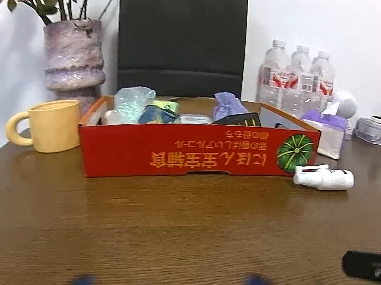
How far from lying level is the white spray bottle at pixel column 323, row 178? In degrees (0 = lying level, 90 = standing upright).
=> 0°
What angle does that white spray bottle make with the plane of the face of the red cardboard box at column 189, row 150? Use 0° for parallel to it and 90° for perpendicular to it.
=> 10°
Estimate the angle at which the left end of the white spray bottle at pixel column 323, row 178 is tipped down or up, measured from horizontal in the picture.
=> 7° up
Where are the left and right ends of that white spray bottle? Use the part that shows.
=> column 293, row 174 and column 354, row 182
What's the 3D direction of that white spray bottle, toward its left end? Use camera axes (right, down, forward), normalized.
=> (-1.00, -0.06, -0.02)
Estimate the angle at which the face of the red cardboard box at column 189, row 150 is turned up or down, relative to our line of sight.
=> 24° down
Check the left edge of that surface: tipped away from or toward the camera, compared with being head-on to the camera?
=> Toward
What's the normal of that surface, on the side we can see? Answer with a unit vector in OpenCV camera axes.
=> (0.16, 0.38, -0.91)
